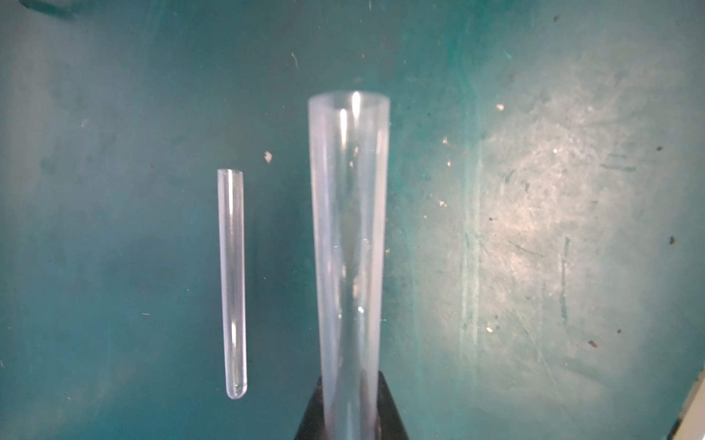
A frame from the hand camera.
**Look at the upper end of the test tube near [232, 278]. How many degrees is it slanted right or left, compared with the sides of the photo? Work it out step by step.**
Ends: upper [229, 169]; lower [237, 398]
Result: Left by 2°

